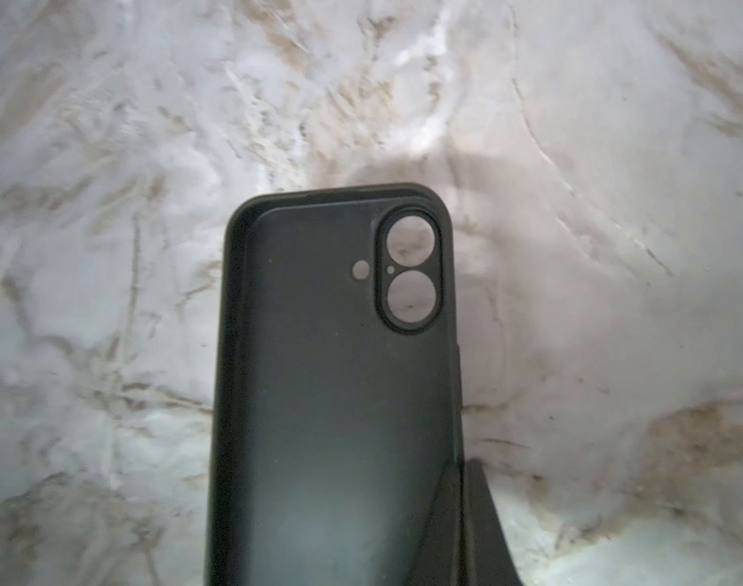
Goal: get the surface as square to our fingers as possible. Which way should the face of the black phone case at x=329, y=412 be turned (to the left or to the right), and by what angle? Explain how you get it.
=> Normal (right, down, forward): x=-0.33, y=-0.13, z=-0.93
Fingers: x=0.23, y=-0.46, z=0.86
Result: Turn it right by 5 degrees
